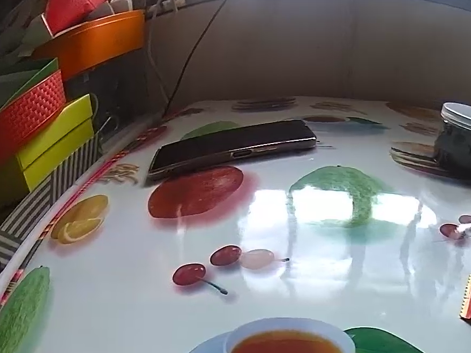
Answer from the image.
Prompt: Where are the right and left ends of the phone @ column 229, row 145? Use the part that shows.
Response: column 315, row 131 and column 145, row 170

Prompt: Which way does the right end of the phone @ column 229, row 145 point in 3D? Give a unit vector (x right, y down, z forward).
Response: [0.98, -0.19, 0.04]

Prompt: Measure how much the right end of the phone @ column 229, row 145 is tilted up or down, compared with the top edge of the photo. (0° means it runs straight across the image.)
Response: 13° up

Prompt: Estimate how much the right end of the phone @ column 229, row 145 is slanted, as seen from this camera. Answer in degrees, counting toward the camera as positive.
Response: -2

